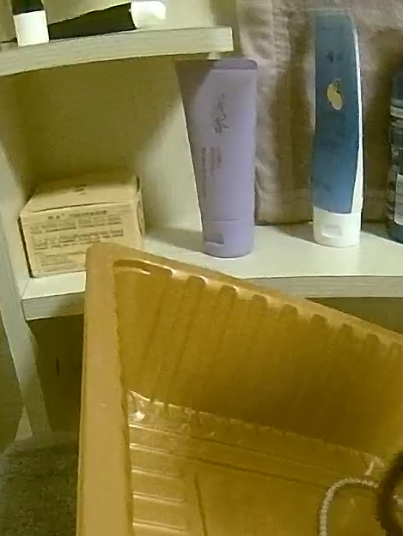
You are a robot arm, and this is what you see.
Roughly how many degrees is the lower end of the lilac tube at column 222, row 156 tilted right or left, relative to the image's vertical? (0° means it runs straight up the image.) 4° right
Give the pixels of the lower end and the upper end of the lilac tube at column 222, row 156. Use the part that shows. column 227, row 258 and column 215, row 56
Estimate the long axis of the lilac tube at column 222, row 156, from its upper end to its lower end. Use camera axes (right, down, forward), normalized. (0.05, 0.95, 0.30)
